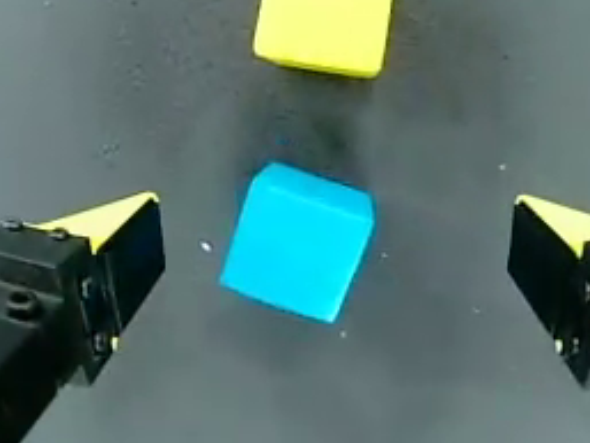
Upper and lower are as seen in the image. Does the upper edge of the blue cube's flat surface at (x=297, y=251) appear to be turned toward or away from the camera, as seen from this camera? Toward the camera.
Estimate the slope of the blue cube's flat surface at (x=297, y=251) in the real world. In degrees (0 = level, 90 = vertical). 2°.
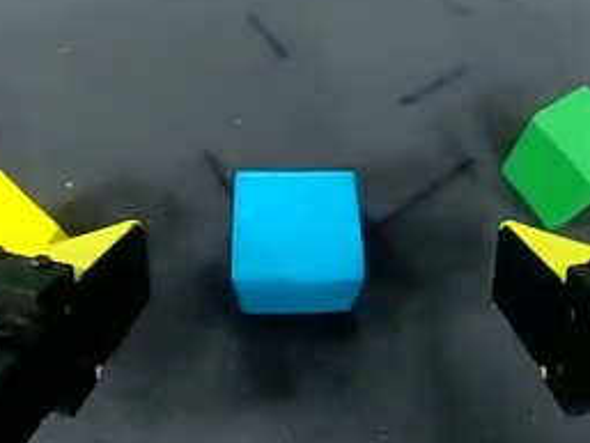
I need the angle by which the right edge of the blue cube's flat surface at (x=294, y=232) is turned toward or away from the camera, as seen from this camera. 0°.
